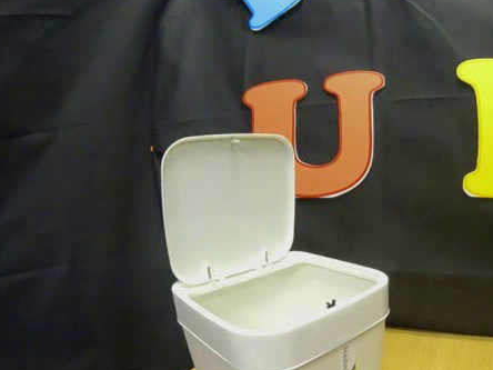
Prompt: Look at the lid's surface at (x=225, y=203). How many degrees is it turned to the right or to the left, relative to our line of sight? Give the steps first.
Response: Normal (right, down, forward): x=0.58, y=0.07, z=-0.81
Result: 33° right

